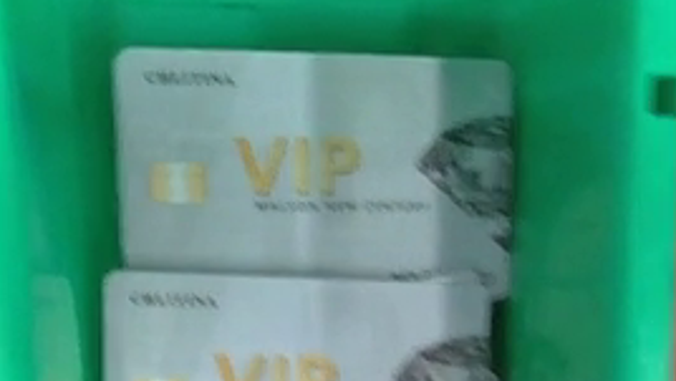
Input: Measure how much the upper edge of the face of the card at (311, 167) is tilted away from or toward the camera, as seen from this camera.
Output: away by 2 deg
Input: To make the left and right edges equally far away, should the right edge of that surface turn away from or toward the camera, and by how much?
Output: turn it toward the camera by 6 deg
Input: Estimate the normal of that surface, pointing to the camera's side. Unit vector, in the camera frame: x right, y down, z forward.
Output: [0.12, -0.01, -0.99]
